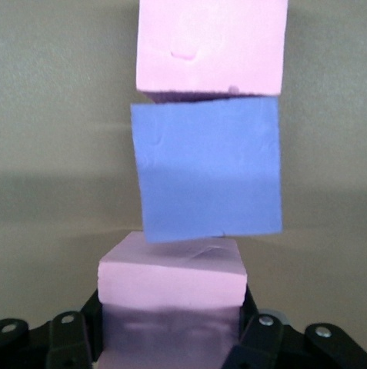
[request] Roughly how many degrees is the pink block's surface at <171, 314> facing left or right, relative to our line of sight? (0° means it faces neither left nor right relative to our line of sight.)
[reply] left by 5°
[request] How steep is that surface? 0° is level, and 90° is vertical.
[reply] 2°
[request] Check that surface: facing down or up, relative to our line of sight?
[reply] down
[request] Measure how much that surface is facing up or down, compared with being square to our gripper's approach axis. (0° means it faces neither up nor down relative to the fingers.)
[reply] down by 2°
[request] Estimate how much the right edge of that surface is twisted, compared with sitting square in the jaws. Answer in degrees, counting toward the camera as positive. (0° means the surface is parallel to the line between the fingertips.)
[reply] 0
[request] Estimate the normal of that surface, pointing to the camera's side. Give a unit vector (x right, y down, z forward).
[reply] x=-0.04, y=0.12, z=-0.99
